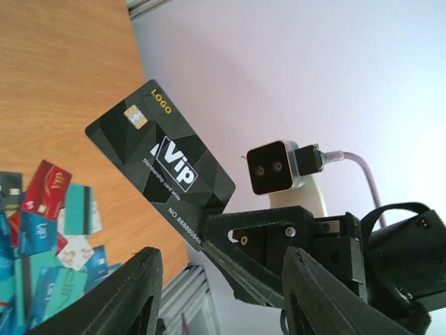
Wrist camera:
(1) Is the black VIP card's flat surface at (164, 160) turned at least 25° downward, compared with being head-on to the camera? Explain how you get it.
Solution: Normal (right, down, forward): x=0.69, y=-0.20, z=-0.69
Result: No.
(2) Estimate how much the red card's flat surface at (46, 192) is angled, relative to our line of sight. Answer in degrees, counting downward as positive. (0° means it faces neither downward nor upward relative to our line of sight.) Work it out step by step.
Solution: Normal (right, down, forward): x=0.88, y=-0.25, z=-0.39
Result: -13
